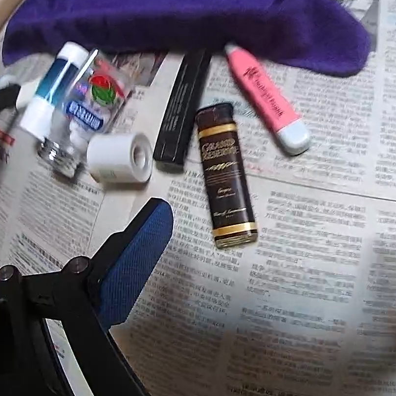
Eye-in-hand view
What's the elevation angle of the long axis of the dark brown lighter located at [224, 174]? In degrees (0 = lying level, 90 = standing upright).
0 deg

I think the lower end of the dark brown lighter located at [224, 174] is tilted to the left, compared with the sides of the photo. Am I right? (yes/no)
no

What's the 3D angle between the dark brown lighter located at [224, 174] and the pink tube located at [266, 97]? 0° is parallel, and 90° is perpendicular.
17 deg

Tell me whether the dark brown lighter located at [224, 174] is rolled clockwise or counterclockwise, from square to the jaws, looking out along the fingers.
counterclockwise

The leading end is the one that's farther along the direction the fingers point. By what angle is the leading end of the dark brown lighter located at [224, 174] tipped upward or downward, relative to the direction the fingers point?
46 deg upward

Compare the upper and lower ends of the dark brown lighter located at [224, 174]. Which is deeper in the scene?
the upper end

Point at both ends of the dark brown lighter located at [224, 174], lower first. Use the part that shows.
[240, 244] and [212, 104]

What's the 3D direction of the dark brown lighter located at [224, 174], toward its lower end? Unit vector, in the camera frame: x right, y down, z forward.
x=0.15, y=0.95, z=-0.29

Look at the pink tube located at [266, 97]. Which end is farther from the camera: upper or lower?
the upper end

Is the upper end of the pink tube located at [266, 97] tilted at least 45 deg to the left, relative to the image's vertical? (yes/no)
no

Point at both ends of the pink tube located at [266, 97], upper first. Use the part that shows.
[228, 43] and [304, 151]

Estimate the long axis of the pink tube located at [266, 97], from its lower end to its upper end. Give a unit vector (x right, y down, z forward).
x=-0.42, y=-0.84, z=0.35

